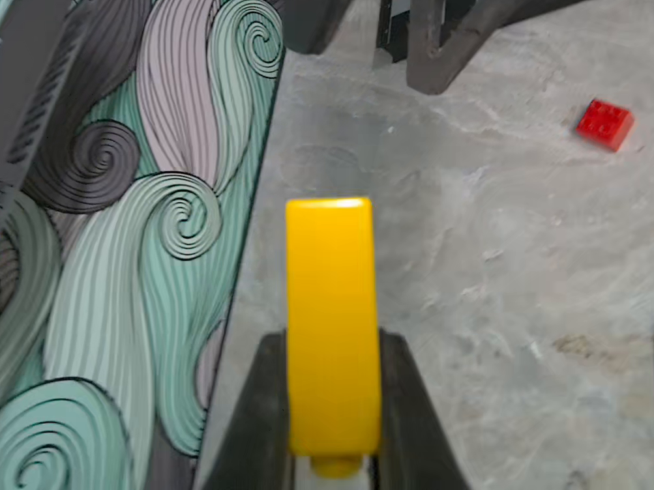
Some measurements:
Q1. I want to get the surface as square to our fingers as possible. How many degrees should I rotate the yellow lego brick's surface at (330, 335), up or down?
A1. Turn it down by 42°

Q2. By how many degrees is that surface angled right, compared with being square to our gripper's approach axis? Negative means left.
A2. -1

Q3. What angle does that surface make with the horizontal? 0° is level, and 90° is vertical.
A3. 43°

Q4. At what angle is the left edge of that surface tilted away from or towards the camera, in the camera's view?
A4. Away by 1°

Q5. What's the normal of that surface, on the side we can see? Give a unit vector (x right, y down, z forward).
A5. x=-0.03, y=0.02, z=-1.00

